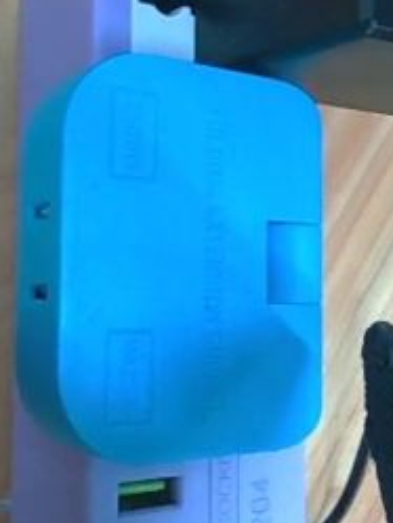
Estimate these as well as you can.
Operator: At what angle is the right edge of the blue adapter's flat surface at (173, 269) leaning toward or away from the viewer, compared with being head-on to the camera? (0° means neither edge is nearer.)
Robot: Away by 34°
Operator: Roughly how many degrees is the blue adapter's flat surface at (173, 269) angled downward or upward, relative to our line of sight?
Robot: Up by 1°
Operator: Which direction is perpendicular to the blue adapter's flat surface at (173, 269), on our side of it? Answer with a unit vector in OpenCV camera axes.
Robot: (0.58, -0.02, -0.81)
